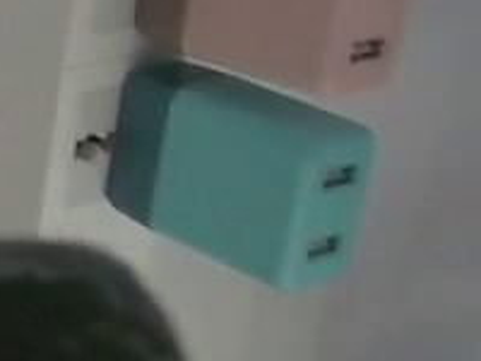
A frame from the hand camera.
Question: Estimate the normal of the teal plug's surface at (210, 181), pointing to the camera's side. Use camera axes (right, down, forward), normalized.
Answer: (-0.49, 0.19, -0.85)

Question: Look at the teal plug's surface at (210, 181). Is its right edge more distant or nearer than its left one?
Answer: nearer

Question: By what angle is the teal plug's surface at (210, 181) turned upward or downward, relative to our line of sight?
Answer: 13° downward

